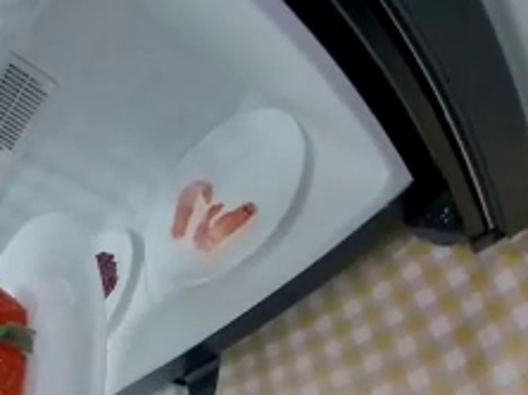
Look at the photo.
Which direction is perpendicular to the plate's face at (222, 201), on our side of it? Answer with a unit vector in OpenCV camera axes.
x=-0.59, y=-0.48, z=-0.65

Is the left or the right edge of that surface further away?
Left

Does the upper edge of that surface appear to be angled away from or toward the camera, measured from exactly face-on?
Away

